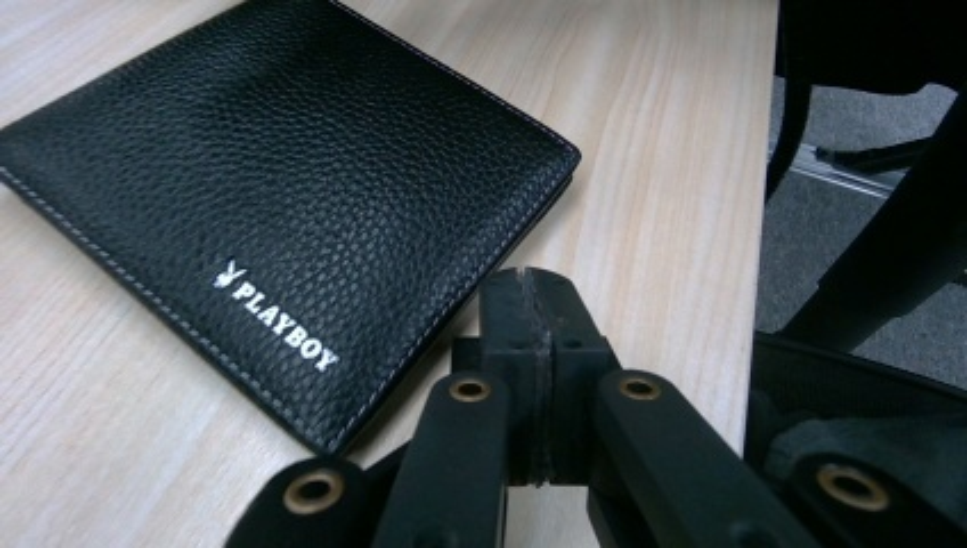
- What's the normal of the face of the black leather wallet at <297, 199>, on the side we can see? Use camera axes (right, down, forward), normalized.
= (0.11, -0.49, -0.87)
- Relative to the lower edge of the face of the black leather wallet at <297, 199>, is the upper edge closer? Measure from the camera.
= No.
